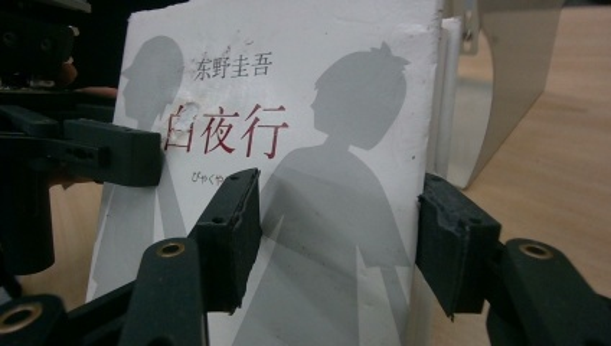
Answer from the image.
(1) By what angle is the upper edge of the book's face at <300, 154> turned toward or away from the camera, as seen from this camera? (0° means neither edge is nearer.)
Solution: away by 10 deg
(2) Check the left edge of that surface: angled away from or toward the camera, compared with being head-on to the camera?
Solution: away
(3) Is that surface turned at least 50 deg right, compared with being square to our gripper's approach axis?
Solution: no
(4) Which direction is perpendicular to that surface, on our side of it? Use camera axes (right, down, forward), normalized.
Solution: (-0.43, -0.11, -0.90)
